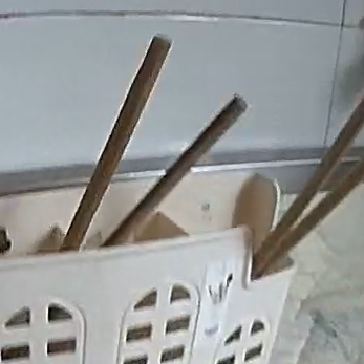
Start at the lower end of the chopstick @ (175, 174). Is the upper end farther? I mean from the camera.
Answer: no
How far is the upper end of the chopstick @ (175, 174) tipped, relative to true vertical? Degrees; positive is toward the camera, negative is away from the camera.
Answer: 2
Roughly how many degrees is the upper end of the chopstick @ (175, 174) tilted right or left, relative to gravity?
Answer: right by 34°
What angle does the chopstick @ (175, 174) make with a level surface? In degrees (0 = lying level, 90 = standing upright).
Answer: 56°
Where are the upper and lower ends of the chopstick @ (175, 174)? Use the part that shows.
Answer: (243, 98) and (107, 249)
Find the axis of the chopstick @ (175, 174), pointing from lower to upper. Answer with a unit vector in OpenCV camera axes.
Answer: [0.64, -0.70, -0.32]
